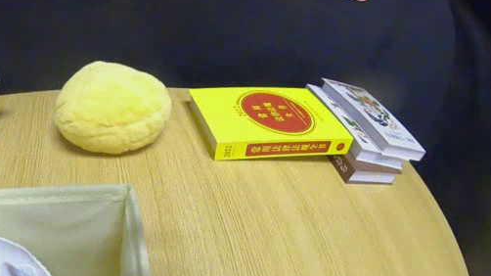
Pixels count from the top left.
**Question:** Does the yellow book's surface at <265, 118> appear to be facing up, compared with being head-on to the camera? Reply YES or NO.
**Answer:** YES

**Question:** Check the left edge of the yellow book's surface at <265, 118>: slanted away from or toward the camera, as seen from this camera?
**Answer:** toward

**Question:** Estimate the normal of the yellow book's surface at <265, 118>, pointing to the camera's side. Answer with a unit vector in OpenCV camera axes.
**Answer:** x=0.18, y=-0.77, z=-0.61

